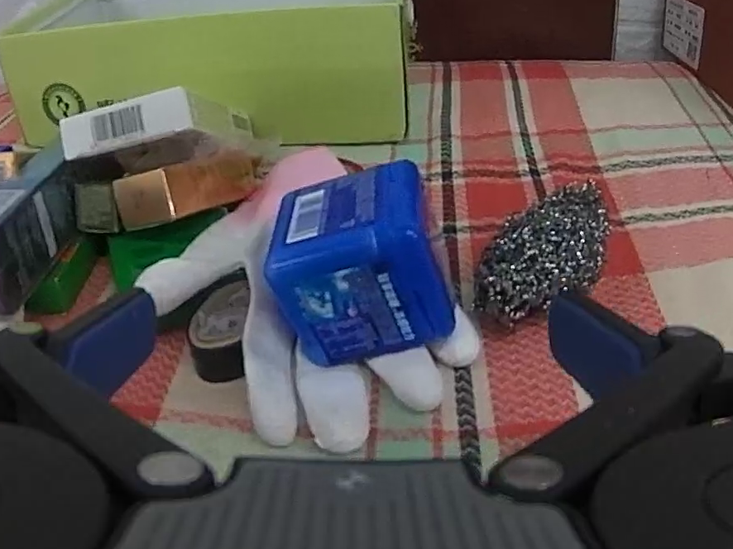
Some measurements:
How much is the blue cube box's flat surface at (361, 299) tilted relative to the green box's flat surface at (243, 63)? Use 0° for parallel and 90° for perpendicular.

6°

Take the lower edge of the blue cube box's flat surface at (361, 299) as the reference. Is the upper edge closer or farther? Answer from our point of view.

closer

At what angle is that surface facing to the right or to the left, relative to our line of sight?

left by 2°

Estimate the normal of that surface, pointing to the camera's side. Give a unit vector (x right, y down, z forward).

[-0.02, 0.61, -0.80]

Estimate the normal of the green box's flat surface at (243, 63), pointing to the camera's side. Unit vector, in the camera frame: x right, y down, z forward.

[-0.08, 0.68, -0.73]

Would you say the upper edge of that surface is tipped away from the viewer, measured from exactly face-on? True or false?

false

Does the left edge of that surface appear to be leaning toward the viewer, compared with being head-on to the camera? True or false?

false

